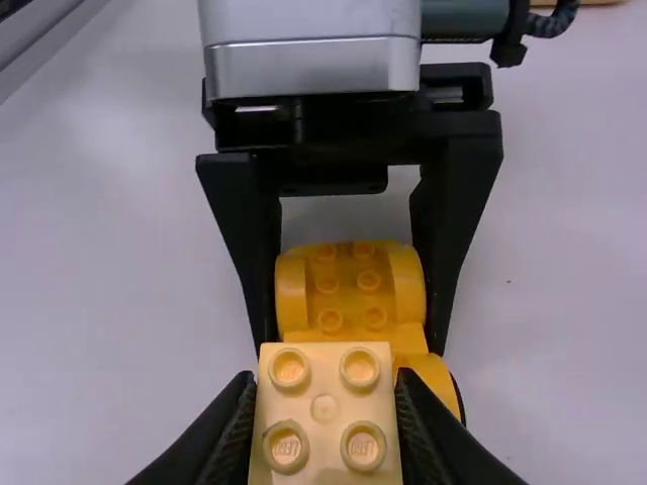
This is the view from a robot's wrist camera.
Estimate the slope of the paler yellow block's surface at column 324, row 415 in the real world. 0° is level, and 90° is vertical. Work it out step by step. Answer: Normal (right, down, forward): x=-0.05, y=-0.56, z=-0.83
Up: x=-0.05, y=-0.64, z=-0.76
Result: 6°.
